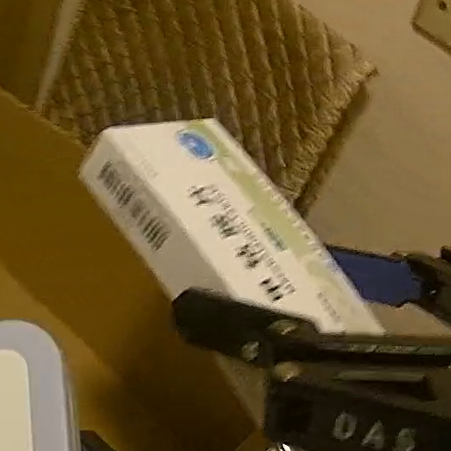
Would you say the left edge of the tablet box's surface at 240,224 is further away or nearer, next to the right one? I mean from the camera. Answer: Nearer.
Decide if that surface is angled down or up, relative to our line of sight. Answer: Up.
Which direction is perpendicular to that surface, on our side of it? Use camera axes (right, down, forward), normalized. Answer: [0.53, -0.64, -0.56]
